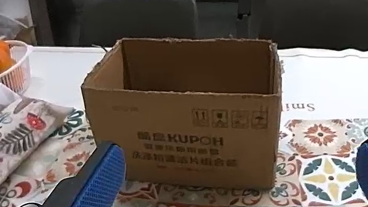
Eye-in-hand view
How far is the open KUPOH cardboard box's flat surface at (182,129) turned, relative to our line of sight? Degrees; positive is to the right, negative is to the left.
-15
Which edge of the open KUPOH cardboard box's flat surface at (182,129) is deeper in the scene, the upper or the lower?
Lower.
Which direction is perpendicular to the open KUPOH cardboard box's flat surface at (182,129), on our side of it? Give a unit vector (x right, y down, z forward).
(-0.21, 0.56, -0.80)
